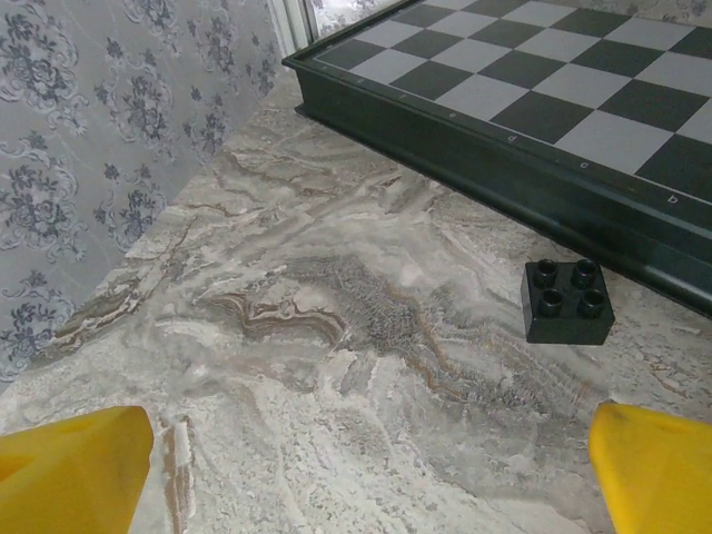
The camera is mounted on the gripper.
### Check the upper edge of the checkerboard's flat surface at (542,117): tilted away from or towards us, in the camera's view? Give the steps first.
Normal (right, down, forward): x=-0.16, y=-0.65, z=-0.74
Result: away

